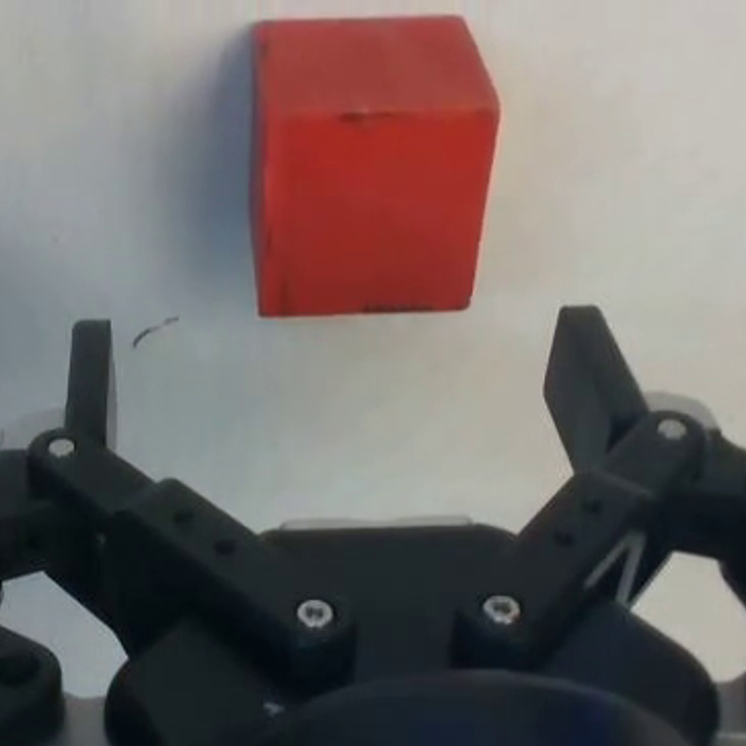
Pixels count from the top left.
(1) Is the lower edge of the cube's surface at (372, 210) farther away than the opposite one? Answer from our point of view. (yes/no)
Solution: Yes
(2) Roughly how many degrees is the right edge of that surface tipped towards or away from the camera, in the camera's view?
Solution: Away by 8 degrees
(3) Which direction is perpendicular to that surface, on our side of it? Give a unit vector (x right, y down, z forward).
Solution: (0.11, 0.56, -0.82)
